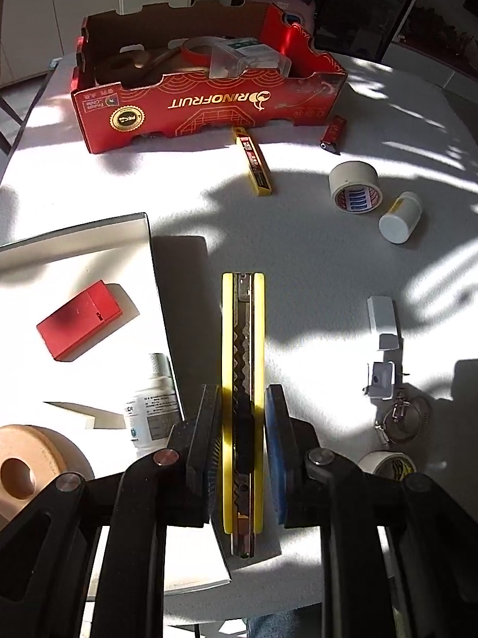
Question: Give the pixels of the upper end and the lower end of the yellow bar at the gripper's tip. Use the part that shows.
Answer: (228, 273) and (227, 533)

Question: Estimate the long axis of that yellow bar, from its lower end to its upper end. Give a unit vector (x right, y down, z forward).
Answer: x=0.00, y=-0.99, z=0.15

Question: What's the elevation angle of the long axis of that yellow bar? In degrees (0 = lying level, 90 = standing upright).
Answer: 8 deg.

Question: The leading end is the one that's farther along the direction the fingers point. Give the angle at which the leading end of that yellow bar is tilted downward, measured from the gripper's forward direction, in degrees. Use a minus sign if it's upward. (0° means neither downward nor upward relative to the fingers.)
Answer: -65

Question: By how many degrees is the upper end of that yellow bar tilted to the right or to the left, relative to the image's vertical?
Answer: 0 deg.

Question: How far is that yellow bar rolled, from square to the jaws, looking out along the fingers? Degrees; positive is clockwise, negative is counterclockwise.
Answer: 0

